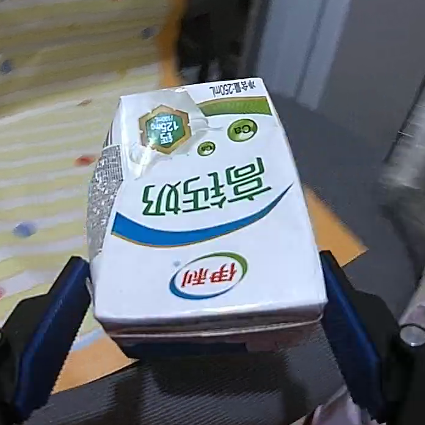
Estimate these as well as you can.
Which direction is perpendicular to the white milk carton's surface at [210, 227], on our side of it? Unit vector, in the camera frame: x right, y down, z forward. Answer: [-0.10, -0.62, -0.78]
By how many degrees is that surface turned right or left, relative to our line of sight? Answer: 7 degrees left
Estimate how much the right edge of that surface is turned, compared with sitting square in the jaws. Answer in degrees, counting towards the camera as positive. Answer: 8
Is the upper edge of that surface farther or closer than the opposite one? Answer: farther
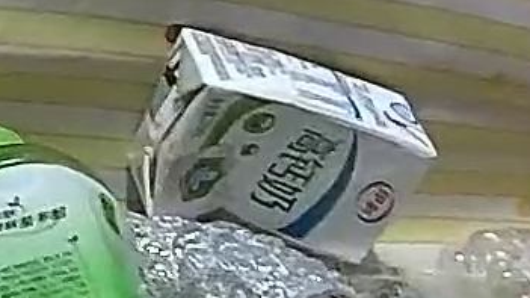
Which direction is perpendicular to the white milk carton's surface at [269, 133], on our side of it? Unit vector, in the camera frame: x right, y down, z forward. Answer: [0.19, 0.66, -0.73]
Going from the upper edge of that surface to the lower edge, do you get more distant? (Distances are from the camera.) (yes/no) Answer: yes
